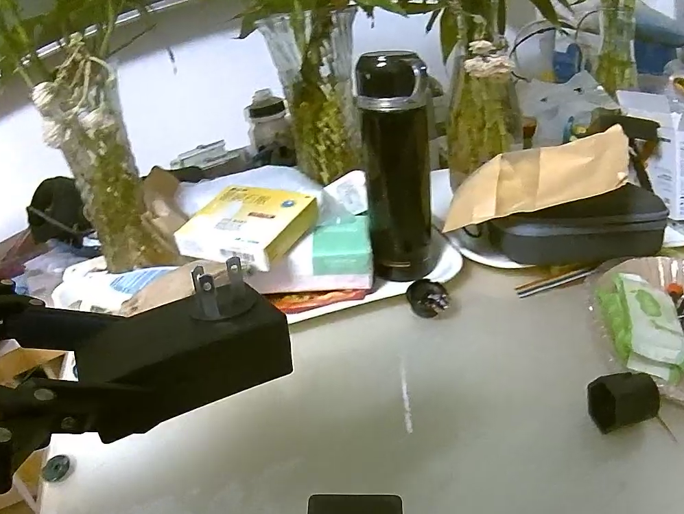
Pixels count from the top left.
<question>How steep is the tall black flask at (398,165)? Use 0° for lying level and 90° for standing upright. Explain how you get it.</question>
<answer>Ends: lower (405,281); upper (389,51)
Axis, upper to lower (right, down, forward): [0.12, 0.87, 0.47]
Up: [-0.14, -0.86, -0.48]
Result: 89 deg</answer>
